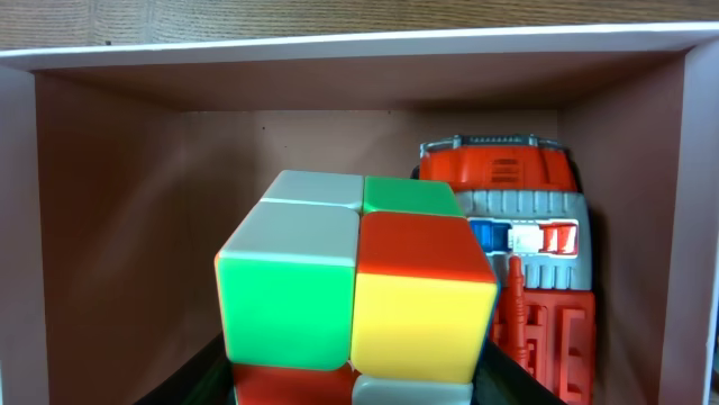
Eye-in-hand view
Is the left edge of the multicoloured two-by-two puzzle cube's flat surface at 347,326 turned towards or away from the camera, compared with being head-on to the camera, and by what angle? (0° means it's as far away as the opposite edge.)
Away from the camera by 6 degrees.
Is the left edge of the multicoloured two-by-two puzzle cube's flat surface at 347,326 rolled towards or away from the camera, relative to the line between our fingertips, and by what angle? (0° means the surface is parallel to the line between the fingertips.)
Away from the camera by 3 degrees.
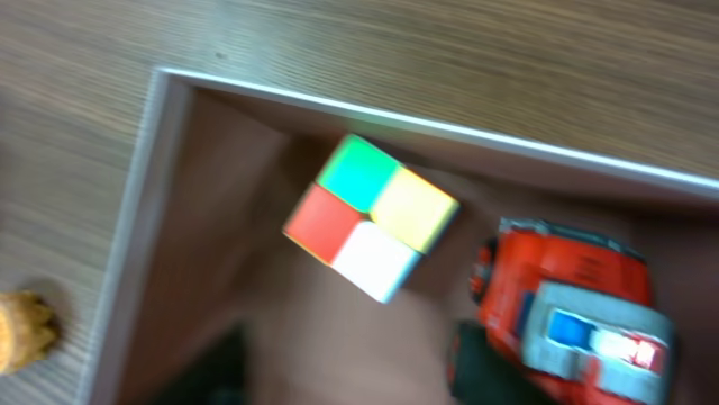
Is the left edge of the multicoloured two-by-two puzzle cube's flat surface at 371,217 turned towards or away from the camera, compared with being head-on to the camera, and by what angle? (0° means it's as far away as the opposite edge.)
Away from the camera by 8 degrees.
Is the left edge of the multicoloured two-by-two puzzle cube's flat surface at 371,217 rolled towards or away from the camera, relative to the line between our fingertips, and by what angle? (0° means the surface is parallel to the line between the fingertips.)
Away from the camera by 10 degrees.
